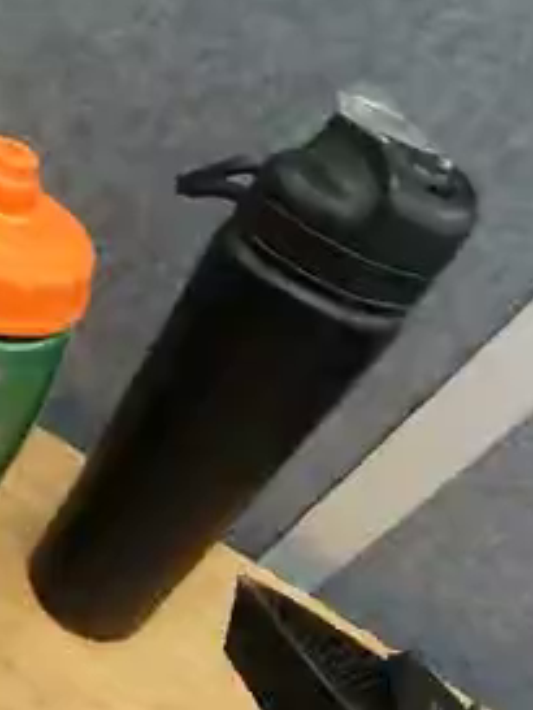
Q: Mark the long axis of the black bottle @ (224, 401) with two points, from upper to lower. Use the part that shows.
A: (422, 119) and (64, 625)
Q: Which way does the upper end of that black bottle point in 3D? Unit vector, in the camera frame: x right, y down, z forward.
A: (0.51, -0.78, -0.35)
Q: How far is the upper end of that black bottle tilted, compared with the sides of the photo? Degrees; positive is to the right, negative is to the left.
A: 35
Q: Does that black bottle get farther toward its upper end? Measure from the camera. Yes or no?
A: no
